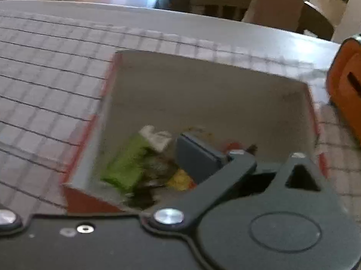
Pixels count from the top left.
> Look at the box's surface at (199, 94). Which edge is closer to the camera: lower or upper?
Upper
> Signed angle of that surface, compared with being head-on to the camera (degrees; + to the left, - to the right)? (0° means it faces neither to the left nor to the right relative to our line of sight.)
2
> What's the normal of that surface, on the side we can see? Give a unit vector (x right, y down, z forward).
x=-0.09, y=0.72, z=-0.69
